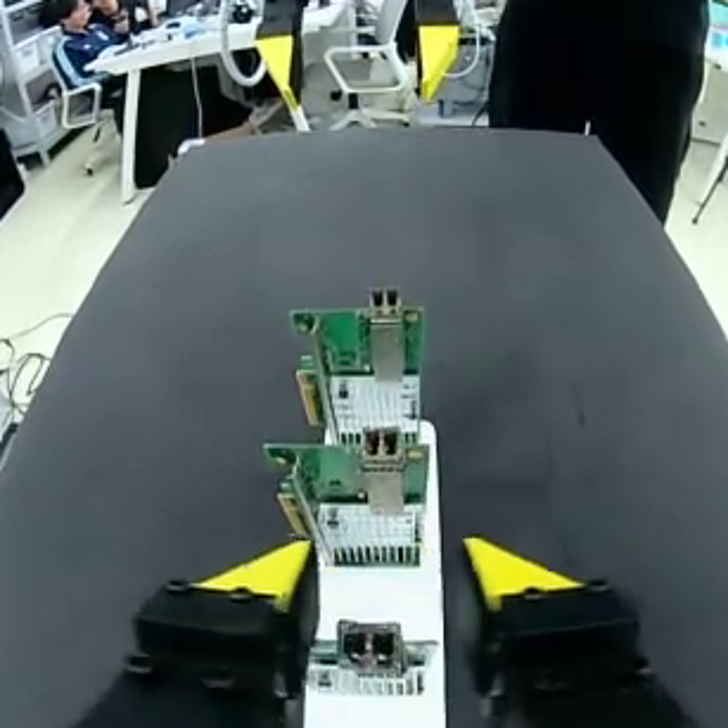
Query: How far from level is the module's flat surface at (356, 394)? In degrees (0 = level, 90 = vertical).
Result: 86°.
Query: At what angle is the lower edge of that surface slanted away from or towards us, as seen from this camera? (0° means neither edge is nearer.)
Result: 49° away from us.
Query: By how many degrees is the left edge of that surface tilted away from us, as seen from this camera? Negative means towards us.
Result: 7
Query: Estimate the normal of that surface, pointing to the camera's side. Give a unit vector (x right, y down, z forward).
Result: [-0.07, 0.71, -0.70]
